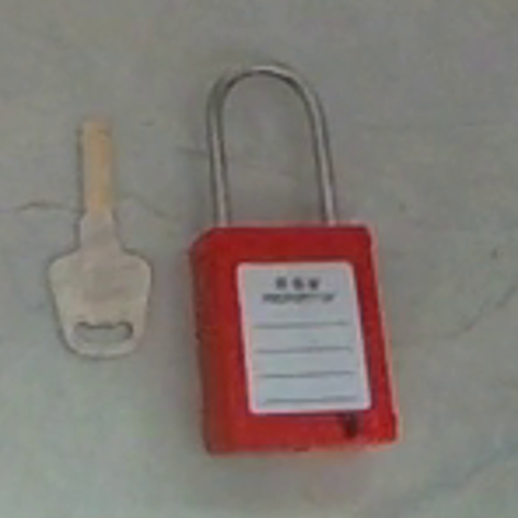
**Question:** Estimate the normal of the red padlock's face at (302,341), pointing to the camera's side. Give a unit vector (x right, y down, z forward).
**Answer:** [0.28, -0.18, -0.94]

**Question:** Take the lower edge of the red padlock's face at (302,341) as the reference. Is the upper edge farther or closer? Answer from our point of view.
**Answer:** Farther.

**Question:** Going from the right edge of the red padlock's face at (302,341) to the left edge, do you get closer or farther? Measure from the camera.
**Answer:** Closer.

